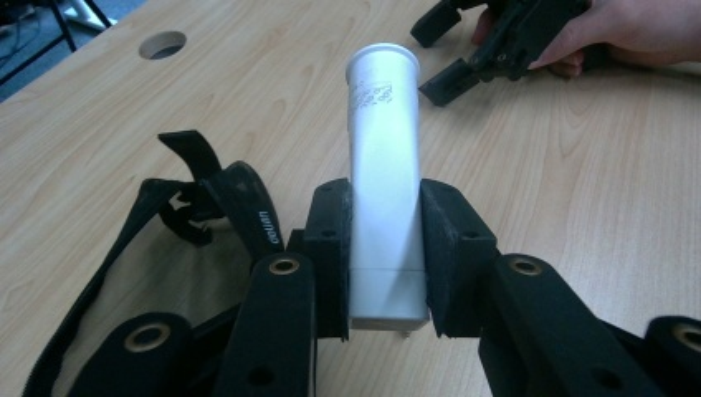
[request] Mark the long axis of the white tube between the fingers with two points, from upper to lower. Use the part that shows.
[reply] (382, 43) and (387, 329)
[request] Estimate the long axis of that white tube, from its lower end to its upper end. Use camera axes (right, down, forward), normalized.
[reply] [0.03, -0.91, 0.42]
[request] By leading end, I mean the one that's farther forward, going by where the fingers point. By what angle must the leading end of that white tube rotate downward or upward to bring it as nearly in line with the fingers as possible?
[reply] Turn it 47 degrees down
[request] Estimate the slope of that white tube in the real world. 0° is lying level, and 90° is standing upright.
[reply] 8 degrees
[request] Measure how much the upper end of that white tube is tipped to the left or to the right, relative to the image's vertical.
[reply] 1 degree left
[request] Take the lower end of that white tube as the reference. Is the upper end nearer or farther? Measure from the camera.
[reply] Farther
